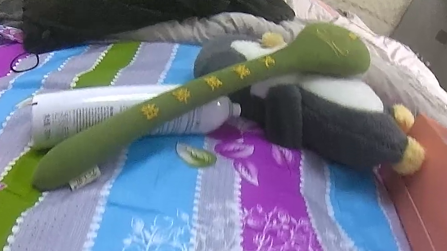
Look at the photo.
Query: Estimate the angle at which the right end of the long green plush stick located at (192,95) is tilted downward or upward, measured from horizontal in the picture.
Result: 24° up
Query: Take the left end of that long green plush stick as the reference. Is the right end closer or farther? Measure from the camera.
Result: Farther
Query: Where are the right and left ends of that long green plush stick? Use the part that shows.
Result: (364,39) and (34,186)
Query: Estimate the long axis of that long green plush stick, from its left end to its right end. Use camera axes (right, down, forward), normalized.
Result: [0.79, -0.40, 0.47]
